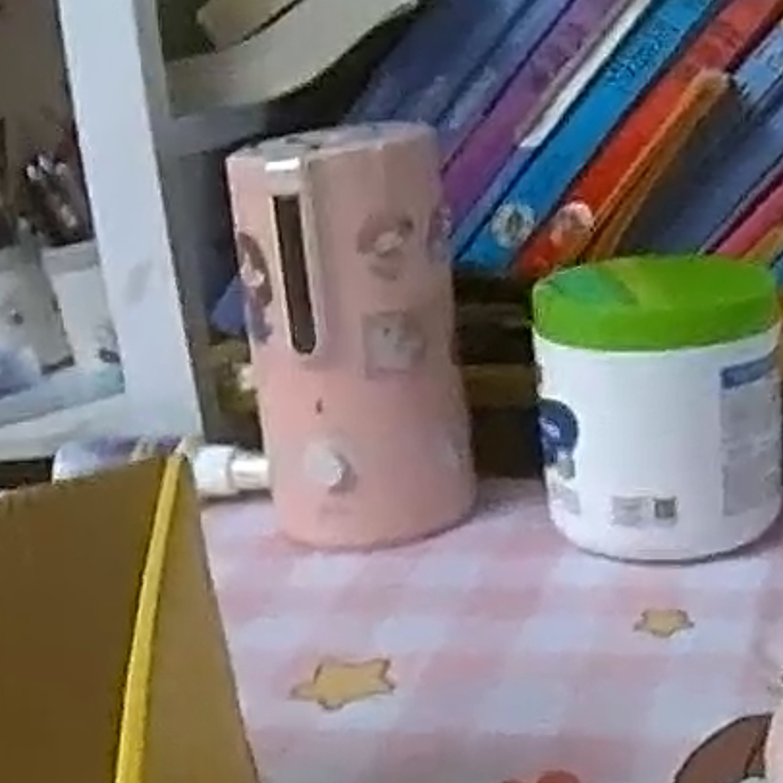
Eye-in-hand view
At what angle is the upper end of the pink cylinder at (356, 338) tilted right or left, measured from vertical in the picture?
Left by 5 degrees

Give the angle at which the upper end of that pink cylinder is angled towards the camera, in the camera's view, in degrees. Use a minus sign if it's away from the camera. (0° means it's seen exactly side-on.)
13

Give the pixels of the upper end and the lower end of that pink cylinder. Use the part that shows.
(339, 128) and (377, 549)

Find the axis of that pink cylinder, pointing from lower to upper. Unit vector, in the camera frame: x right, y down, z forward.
x=-0.10, y=-0.96, z=-0.26

